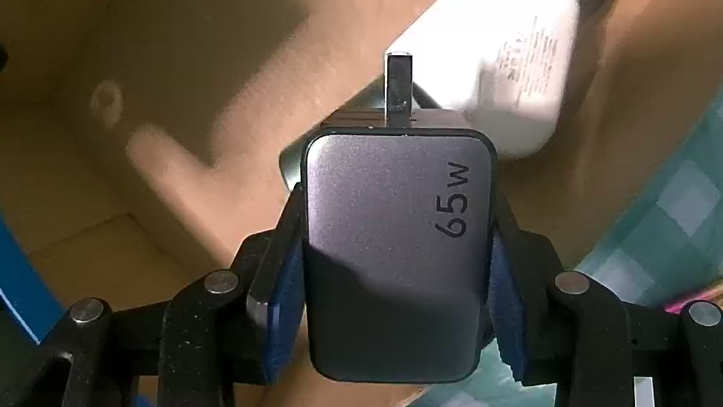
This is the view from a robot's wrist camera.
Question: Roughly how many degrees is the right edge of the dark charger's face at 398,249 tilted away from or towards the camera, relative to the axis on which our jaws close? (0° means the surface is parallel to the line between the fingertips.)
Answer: Towards the camera by 1°

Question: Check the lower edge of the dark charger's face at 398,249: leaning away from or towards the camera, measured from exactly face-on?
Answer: Away from the camera

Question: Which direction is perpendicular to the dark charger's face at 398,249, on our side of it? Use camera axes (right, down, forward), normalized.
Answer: [-0.10, 0.20, -0.98]

